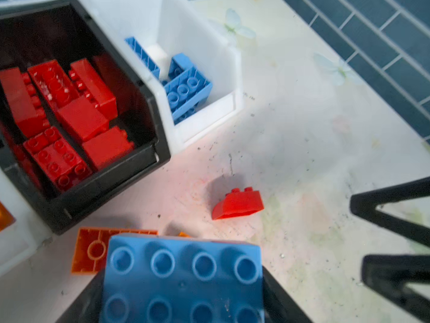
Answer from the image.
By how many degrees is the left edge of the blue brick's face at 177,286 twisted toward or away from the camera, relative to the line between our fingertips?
toward the camera by 1 degree
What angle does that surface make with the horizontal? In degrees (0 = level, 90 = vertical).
15 degrees
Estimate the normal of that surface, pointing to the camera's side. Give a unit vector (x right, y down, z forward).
(0.18, -0.26, -0.95)
